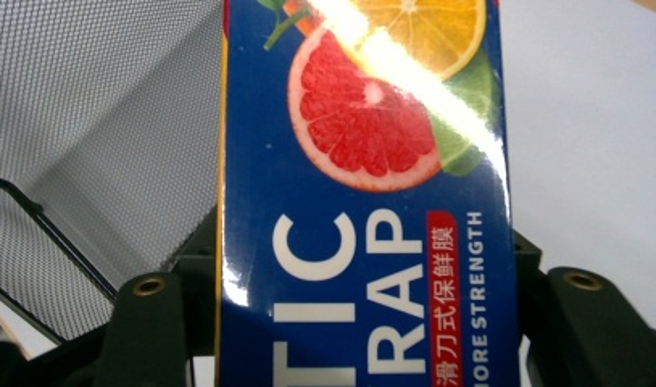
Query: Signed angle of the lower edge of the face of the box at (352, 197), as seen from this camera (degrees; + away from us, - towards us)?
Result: -6
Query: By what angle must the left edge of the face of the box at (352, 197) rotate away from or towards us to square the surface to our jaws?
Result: turn it towards us by 2 deg
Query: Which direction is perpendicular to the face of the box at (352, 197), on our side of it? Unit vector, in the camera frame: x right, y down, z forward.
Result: (0.01, -0.11, -0.99)
